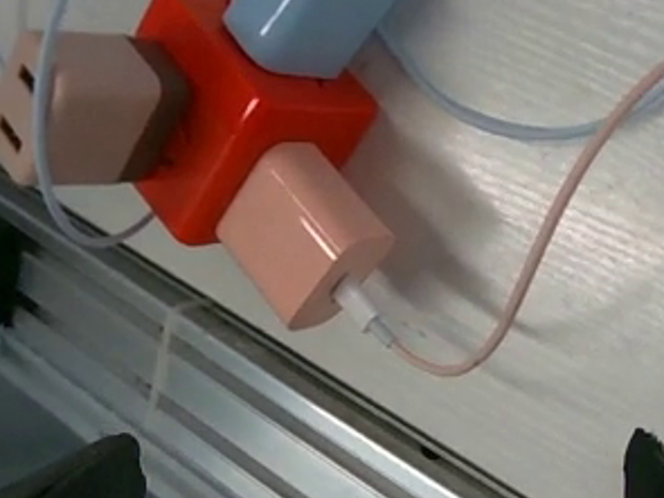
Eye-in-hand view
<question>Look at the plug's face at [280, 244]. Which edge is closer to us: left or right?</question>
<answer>the right edge</answer>
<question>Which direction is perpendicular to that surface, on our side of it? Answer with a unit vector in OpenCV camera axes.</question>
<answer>x=-0.63, y=0.09, z=-0.77</answer>
